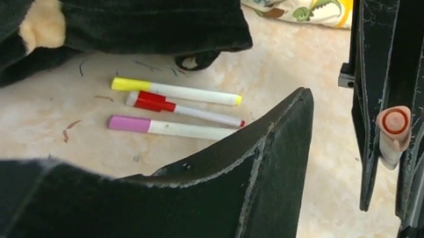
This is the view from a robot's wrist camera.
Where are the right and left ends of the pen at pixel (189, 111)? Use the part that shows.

(244, 124) and (127, 96)

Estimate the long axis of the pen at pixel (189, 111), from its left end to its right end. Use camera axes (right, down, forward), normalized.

(0.93, 0.26, 0.27)

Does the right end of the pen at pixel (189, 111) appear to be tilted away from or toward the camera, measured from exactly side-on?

Away from the camera.

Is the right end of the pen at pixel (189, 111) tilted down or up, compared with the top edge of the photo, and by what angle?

Down by 13 degrees.

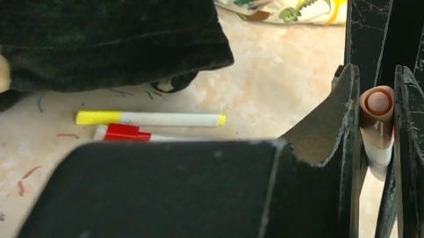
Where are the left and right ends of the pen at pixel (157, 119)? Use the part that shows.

(76, 116) and (225, 121)

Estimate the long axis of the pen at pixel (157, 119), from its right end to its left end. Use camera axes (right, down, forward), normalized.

(-0.94, -0.08, -0.34)

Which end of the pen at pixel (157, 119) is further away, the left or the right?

The right end.

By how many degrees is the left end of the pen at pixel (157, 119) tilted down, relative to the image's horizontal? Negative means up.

-2

